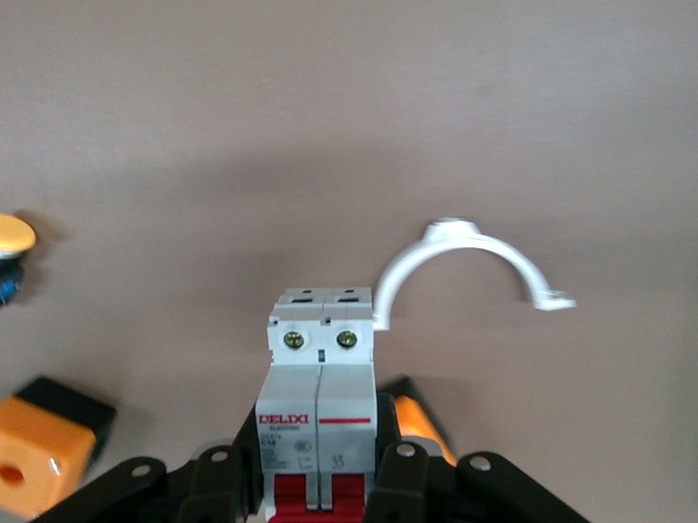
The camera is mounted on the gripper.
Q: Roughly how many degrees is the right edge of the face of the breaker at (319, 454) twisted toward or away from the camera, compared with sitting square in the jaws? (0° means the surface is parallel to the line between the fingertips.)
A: 3° toward
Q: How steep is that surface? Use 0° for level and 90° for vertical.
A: 12°
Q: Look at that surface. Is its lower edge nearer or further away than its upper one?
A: Further away
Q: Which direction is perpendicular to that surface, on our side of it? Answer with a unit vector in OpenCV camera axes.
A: (-0.04, 0.09, -0.99)
